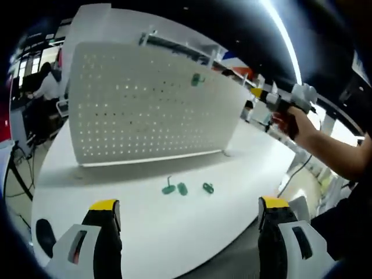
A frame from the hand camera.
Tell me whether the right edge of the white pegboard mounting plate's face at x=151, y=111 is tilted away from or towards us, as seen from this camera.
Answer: Away.
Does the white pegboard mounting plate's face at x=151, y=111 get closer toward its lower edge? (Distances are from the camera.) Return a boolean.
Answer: False
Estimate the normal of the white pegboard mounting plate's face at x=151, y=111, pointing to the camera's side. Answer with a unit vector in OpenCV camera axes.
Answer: (0.51, 0.51, -0.69)
